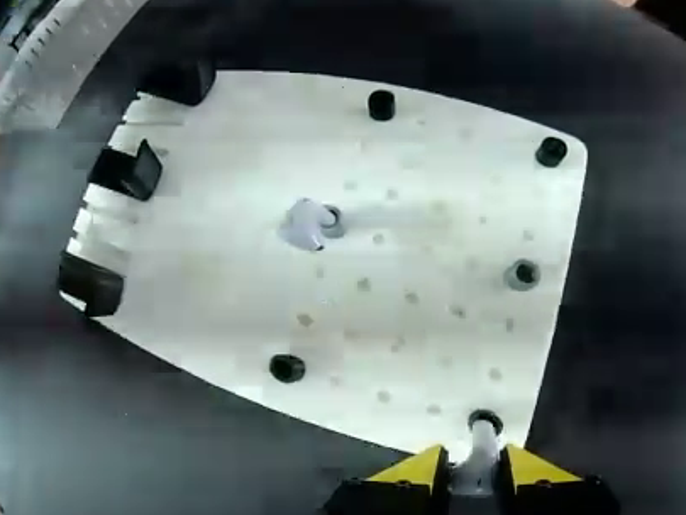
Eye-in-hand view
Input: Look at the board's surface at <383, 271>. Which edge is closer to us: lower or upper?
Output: lower
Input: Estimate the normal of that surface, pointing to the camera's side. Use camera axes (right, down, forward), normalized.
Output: (-0.21, -0.25, -0.95)
